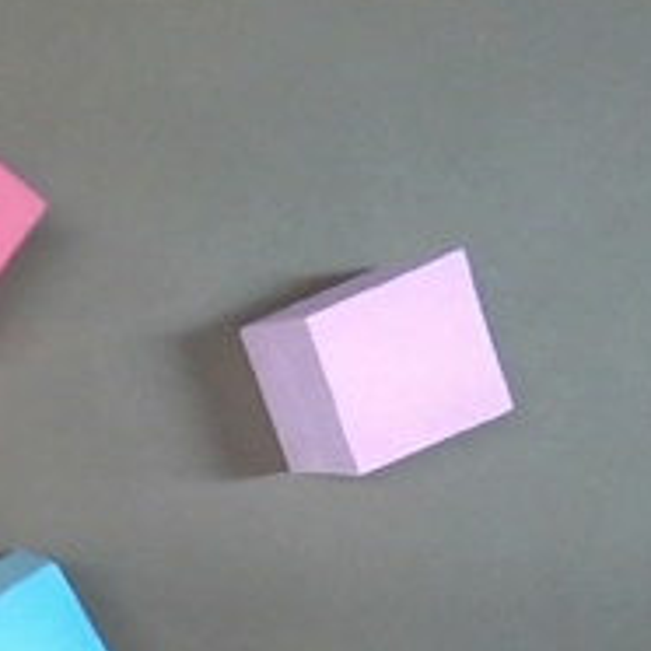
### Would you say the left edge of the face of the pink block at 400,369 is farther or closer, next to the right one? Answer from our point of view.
closer

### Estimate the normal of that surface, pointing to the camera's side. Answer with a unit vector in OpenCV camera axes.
x=0.41, y=-0.05, z=-0.91

